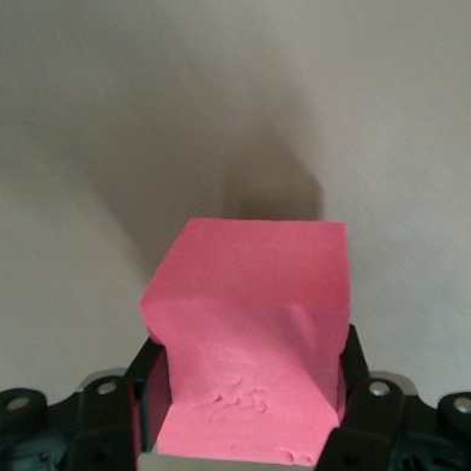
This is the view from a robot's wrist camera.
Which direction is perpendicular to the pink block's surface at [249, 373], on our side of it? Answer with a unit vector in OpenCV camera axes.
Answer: (-0.17, 0.42, -0.89)
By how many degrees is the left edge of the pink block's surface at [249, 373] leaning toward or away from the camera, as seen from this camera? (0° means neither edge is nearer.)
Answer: 11° away
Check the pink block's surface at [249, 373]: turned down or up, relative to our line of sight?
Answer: Down
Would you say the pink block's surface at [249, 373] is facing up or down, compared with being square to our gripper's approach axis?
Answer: Down
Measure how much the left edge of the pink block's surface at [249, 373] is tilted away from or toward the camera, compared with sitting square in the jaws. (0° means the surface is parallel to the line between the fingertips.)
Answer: 5° away
